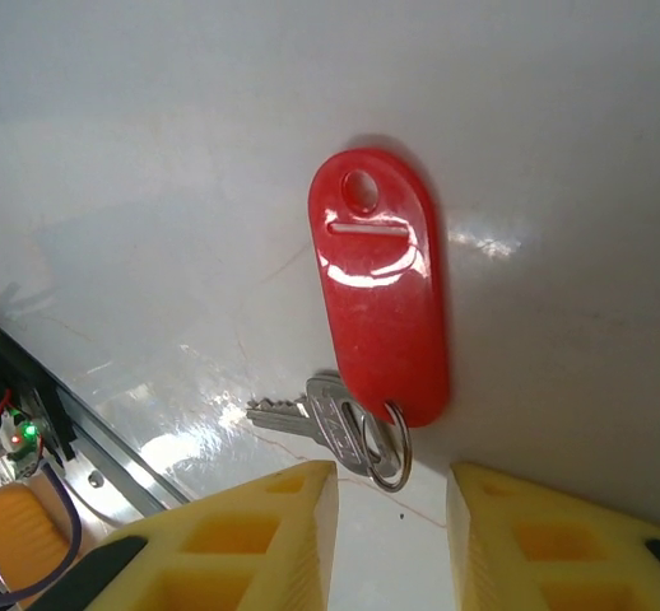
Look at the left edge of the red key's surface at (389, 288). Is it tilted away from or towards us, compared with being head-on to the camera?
Away
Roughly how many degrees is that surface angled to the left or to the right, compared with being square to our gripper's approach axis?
31° left
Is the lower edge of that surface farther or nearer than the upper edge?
Farther
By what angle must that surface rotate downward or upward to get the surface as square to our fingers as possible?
Turn it 3° up
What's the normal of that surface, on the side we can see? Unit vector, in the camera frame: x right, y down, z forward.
[-0.61, 0.42, -0.68]
